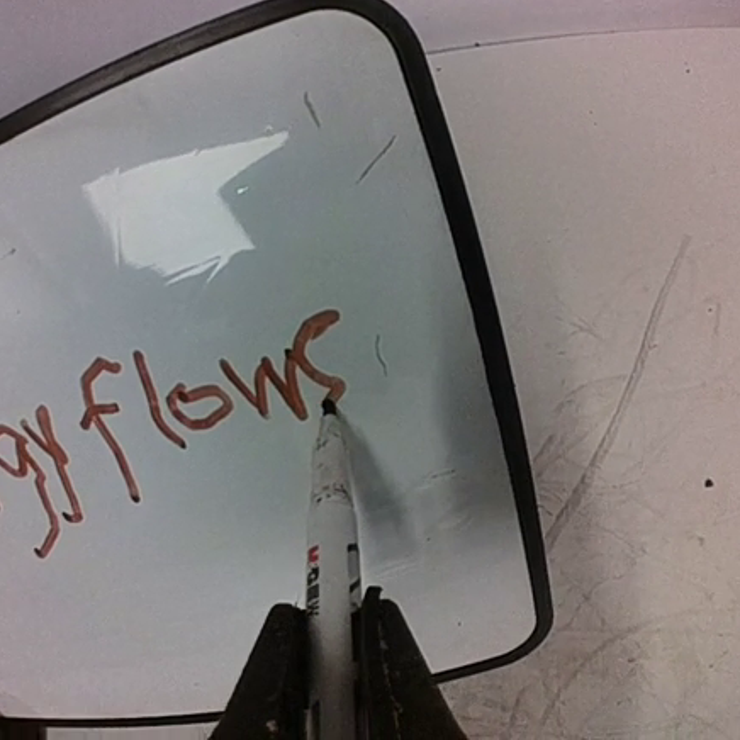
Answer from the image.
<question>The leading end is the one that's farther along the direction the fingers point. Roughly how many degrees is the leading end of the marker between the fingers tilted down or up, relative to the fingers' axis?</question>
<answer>6 degrees down</answer>
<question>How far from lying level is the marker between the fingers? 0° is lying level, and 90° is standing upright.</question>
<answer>31 degrees</answer>
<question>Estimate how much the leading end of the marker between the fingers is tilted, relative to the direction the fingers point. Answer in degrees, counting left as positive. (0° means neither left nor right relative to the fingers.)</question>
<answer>0</answer>
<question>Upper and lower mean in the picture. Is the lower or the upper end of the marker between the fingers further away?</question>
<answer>upper</answer>
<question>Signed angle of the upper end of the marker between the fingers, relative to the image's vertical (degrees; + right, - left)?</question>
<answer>-1</answer>
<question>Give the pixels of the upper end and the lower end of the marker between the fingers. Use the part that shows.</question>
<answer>(x=329, y=399) and (x=333, y=739)</answer>
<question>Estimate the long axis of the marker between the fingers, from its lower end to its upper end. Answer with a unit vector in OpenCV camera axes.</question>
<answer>[-0.07, -0.40, 0.91]</answer>
